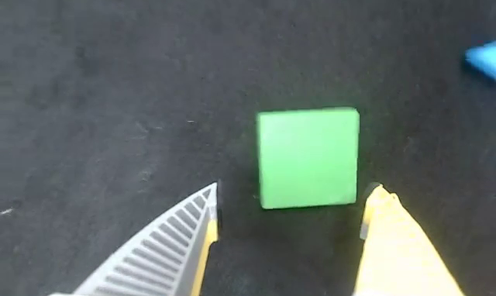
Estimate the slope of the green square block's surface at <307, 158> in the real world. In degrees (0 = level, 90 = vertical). 3 degrees.
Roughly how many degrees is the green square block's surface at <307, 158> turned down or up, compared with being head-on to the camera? Down by 14 degrees.
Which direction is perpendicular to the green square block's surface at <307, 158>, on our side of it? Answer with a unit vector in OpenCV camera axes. x=0.02, y=0.21, z=-0.98
